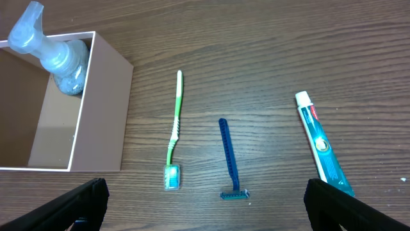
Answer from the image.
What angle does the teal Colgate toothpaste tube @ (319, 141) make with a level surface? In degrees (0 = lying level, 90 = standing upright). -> 4 degrees.
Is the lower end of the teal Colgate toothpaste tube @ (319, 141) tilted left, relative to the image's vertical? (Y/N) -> N
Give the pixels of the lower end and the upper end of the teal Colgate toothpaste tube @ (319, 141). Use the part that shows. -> (341, 198) and (299, 92)
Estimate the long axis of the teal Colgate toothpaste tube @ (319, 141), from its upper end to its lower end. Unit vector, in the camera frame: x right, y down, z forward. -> (0.26, 0.94, -0.23)
